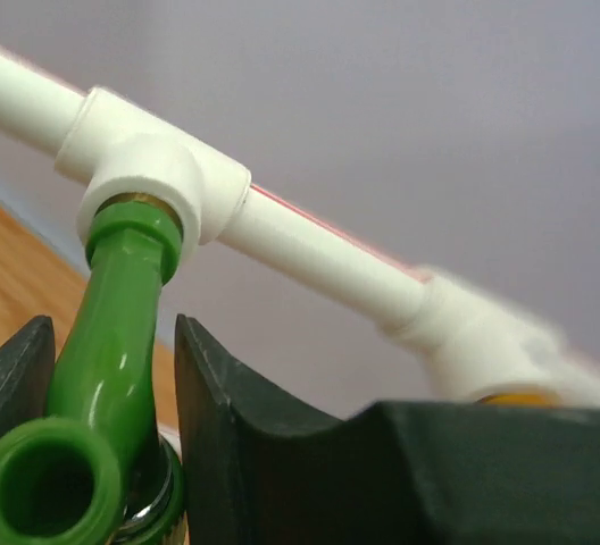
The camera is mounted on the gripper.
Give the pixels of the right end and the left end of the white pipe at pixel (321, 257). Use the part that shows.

(417, 312) and (237, 209)

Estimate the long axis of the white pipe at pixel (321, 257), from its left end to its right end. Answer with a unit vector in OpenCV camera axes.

x=0.76, y=0.45, z=0.48

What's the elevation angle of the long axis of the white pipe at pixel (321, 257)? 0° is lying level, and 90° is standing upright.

1 degree.

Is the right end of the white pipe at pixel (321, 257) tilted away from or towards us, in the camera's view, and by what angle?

31 degrees away from us.

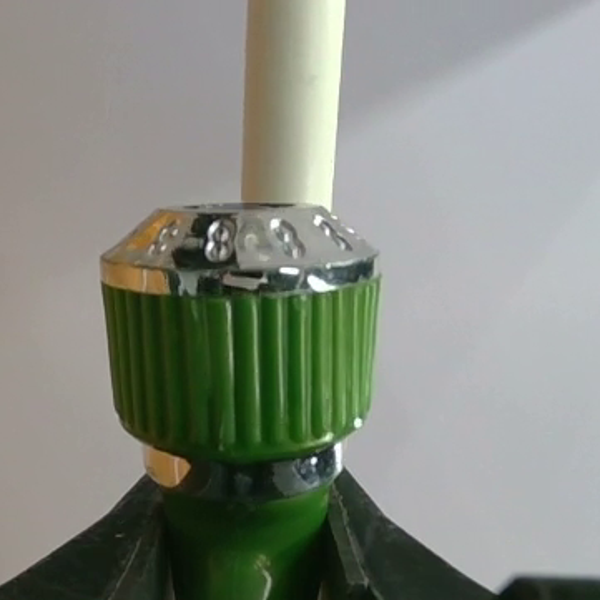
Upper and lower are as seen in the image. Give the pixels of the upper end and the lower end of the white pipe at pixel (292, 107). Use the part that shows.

(298, 0) and (287, 205)

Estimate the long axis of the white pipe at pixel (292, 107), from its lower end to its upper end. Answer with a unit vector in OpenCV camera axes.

x=0.06, y=-0.98, z=-0.18

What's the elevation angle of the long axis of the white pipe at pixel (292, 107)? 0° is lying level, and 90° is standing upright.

0 degrees.

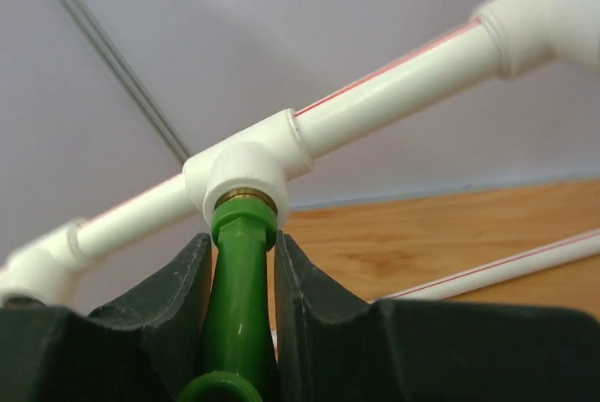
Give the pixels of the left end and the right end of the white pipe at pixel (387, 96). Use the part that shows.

(302, 140) and (494, 41)

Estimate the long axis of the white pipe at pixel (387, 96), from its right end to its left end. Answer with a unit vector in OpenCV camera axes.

x=-0.89, y=0.41, z=0.20

